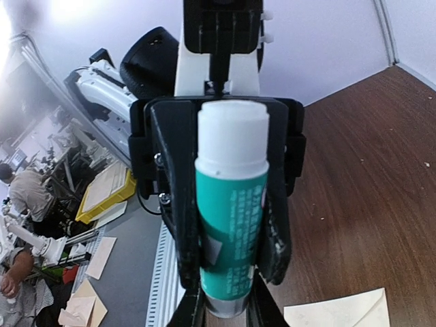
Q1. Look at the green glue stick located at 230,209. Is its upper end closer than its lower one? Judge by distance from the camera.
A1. yes

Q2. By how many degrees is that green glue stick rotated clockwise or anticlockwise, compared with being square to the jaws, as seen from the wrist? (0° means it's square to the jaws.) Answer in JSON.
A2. {"direction": "clockwise", "degrees": 2}

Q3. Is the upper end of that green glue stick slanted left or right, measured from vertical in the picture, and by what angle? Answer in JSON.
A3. {"direction": "right", "degrees": 2}

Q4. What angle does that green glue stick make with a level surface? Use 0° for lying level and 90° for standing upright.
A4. 52 degrees

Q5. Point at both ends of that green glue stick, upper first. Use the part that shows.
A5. 234,100 and 224,317

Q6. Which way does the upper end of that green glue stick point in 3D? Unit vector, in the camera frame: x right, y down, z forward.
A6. x=0.01, y=-0.94, z=-0.33

